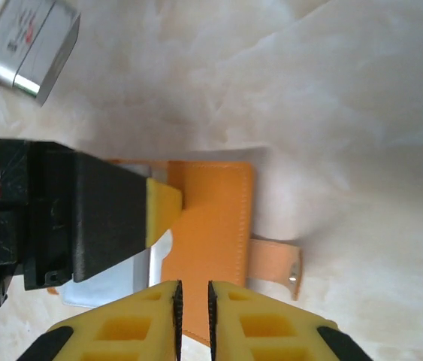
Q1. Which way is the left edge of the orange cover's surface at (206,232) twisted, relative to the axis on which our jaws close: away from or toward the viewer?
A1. Away from the viewer.

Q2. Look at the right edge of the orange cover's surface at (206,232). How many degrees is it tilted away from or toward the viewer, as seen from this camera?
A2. 29° toward the viewer.

